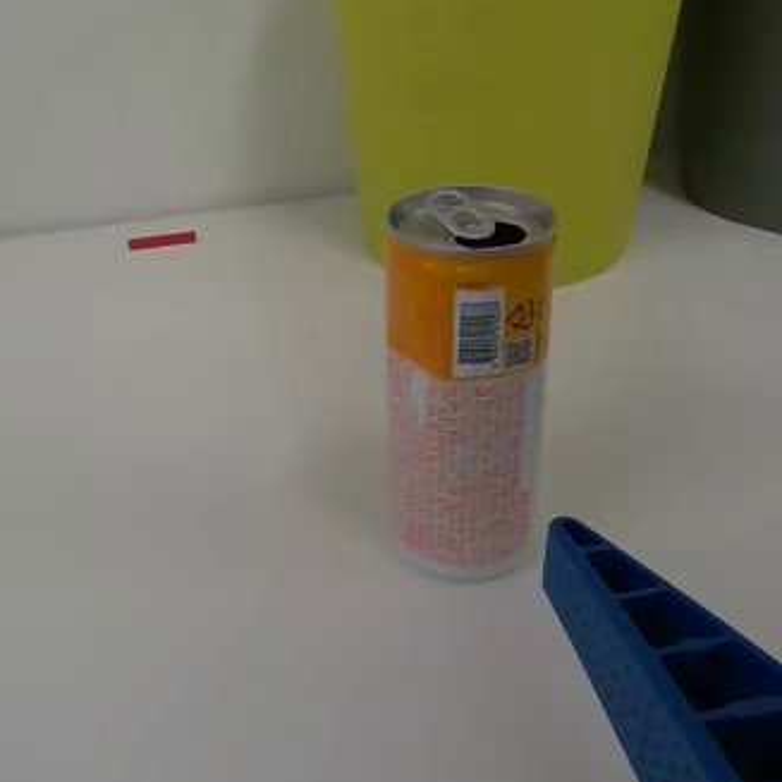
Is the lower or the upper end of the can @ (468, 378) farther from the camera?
lower
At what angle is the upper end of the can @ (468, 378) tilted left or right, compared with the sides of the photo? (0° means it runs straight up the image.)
1 degree right
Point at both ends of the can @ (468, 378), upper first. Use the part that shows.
(472, 187) and (464, 576)
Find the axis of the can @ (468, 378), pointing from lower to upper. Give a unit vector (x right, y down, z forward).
[-0.01, -0.85, -0.52]
